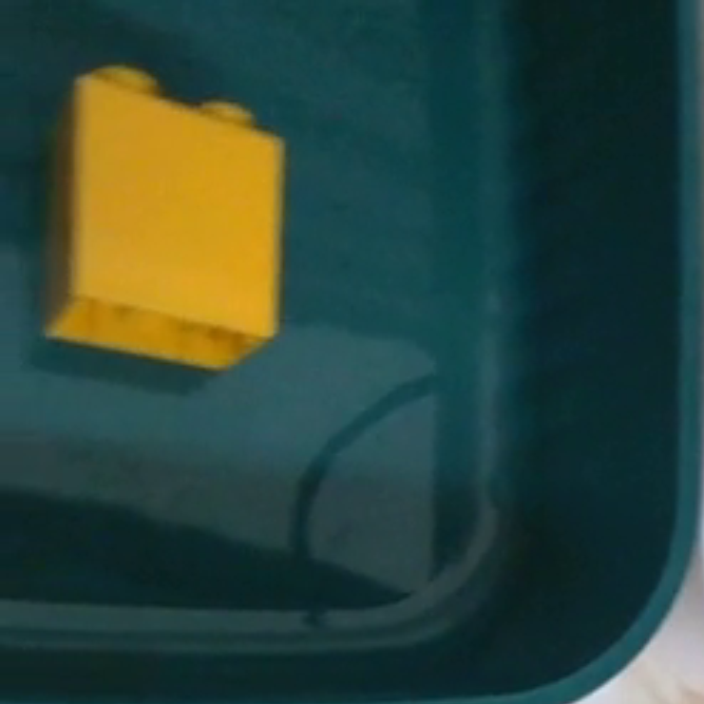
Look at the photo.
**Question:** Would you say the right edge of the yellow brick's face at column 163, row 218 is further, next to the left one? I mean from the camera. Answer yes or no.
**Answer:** yes

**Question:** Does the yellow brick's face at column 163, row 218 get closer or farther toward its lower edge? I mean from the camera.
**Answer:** closer

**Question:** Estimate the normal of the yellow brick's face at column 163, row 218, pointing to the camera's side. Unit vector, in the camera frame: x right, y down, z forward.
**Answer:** x=0.35, y=-0.25, z=-0.91

